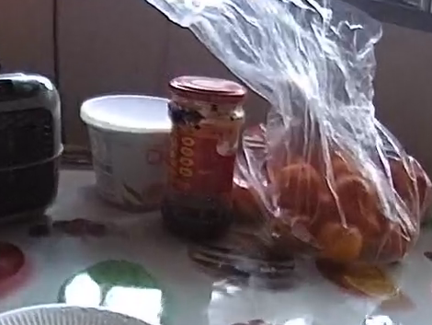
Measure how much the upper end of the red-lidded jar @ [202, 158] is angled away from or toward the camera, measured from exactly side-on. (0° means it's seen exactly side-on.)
Toward by 19 degrees
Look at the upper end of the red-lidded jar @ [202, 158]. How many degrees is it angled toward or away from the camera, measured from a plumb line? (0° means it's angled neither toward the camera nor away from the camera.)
Away by 1 degree
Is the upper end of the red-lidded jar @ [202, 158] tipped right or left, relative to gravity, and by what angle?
Right by 3 degrees
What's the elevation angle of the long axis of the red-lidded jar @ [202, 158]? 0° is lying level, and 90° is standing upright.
87 degrees
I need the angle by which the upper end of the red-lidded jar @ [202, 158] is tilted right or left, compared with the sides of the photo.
Right by 8 degrees
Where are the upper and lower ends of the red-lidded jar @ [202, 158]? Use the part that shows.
[212, 77] and [190, 239]
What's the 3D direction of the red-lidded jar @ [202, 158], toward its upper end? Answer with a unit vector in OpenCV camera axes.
x=0.15, y=-0.93, z=-0.32
